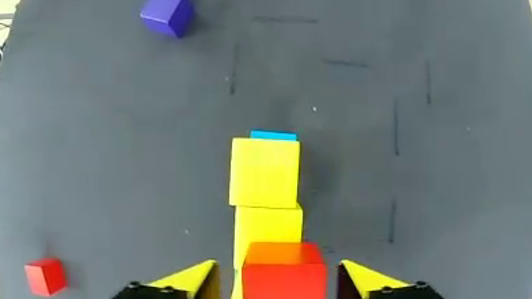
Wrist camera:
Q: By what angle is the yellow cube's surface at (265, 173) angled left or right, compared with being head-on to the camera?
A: left by 2°
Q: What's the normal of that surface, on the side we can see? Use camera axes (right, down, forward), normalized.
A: x=-0.04, y=-0.05, z=-1.00
